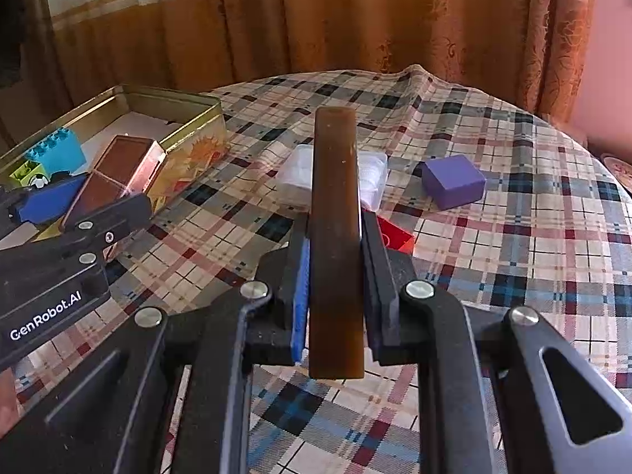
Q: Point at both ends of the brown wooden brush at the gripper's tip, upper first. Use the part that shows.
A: <334, 106> and <336, 379>
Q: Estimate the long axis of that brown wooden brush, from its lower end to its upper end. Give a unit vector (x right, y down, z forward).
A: (0.02, -0.95, 0.32)
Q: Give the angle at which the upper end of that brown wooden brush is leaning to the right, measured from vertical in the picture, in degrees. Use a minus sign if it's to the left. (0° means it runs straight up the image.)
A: 0
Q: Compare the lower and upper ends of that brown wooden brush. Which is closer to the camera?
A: lower
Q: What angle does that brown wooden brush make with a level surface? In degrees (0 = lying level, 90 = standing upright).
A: 23 degrees
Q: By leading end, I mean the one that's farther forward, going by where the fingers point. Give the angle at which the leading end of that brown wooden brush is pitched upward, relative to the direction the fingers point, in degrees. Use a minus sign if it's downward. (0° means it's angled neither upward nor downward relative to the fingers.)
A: 40
